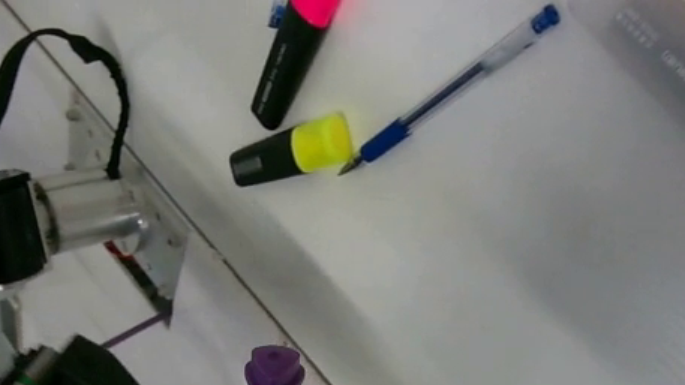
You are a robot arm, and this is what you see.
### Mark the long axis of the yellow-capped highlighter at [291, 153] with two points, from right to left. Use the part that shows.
[350, 133] and [233, 173]

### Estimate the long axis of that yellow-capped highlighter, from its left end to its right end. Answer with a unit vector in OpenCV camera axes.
(0.69, -0.15, -0.71)

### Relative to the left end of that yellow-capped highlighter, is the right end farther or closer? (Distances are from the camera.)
closer

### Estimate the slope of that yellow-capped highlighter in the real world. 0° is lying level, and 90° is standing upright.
1 degree

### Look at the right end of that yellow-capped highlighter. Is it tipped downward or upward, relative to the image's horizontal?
upward

